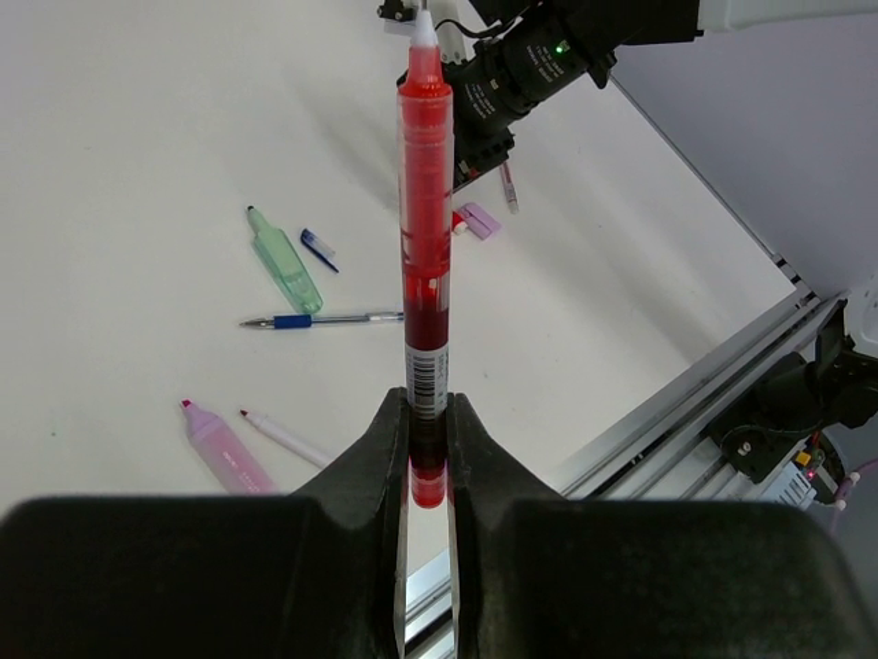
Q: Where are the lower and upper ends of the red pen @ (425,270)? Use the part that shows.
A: (427,507) and (424,10)
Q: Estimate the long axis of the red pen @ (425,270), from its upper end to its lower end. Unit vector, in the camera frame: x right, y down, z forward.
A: [-0.01, 0.84, 0.54]
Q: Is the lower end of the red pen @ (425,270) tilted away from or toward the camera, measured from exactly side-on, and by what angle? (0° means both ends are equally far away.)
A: 33° away.
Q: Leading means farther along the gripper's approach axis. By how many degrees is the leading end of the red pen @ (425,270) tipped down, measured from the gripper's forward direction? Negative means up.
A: -74
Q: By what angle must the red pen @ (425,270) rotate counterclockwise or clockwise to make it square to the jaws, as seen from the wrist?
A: 0°.
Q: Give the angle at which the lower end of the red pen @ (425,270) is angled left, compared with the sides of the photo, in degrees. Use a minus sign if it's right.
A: 0
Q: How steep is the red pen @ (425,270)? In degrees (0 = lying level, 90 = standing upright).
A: 57°.
